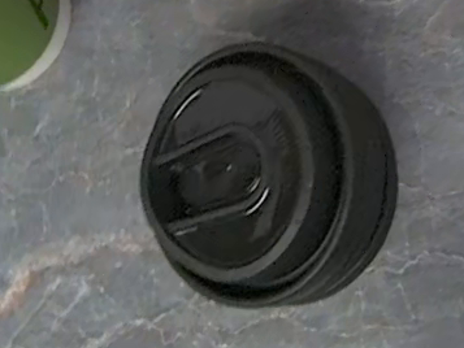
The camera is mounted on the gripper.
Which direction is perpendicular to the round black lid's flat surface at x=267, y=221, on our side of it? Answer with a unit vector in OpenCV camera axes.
[-0.54, -0.02, -0.84]

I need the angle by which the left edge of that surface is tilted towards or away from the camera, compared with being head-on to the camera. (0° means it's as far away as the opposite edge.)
30 deg away from the camera

